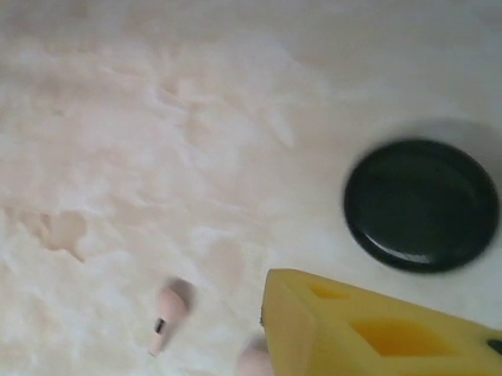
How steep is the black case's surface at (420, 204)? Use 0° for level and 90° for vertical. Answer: 2 degrees
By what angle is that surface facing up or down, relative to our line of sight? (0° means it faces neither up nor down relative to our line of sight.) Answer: Up by 5 degrees
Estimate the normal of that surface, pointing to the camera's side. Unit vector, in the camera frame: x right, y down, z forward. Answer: x=-0.38, y=-0.12, z=-0.92
